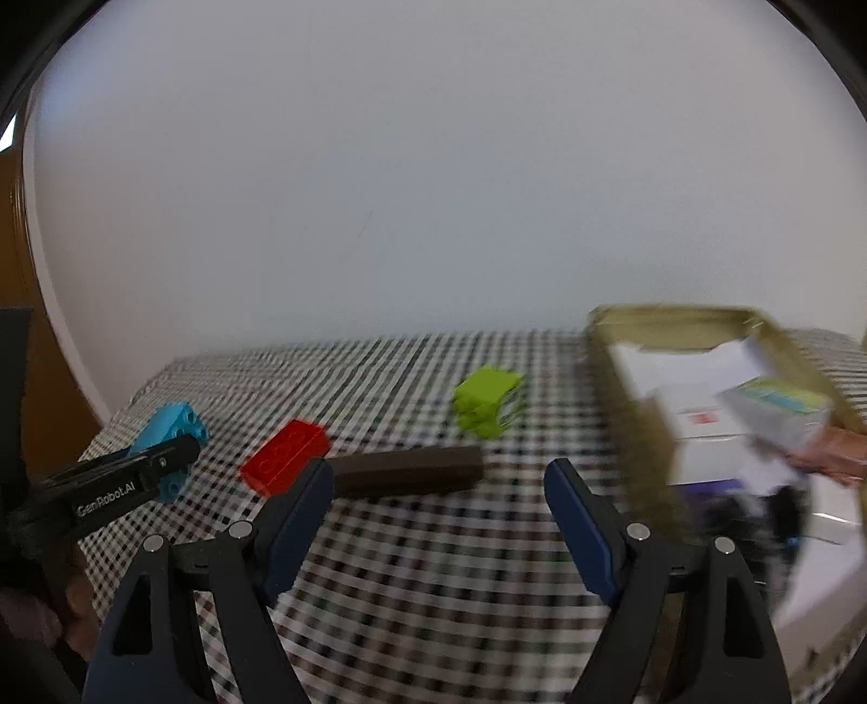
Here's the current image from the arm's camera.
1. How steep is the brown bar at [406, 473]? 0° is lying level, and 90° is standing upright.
3 degrees
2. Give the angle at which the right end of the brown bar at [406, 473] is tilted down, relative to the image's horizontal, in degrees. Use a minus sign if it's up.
-5
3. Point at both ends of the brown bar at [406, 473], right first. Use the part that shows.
[483, 464] and [328, 479]
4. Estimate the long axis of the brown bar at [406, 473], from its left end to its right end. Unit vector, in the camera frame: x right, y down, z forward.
(0.99, -0.12, -0.01)
